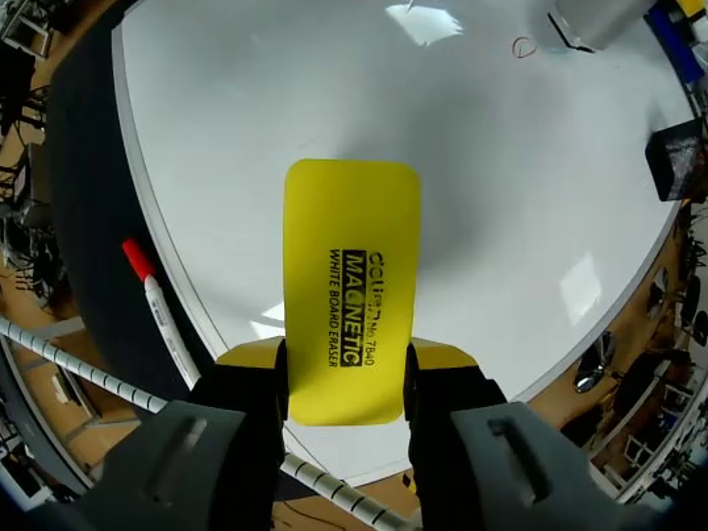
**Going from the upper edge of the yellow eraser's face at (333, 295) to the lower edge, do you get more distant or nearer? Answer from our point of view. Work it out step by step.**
Normal (right, down, forward): x=0.02, y=0.14, z=-0.99
Result: more distant

